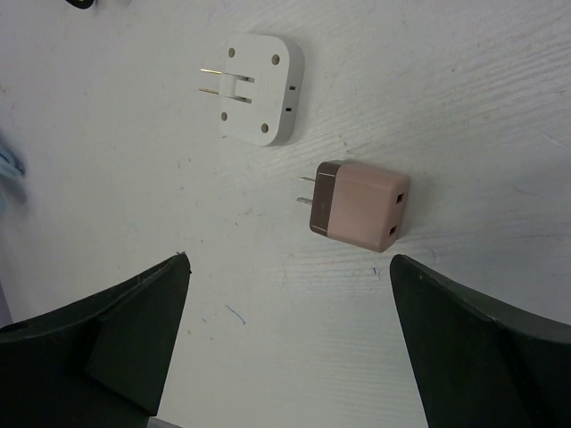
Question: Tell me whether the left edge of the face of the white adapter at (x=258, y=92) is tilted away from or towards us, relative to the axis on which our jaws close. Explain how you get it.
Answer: Normal (right, down, forward): (-0.59, 0.17, -0.79)
Line between the fingertips: (1.00, 0.00, -0.02)
Result: away

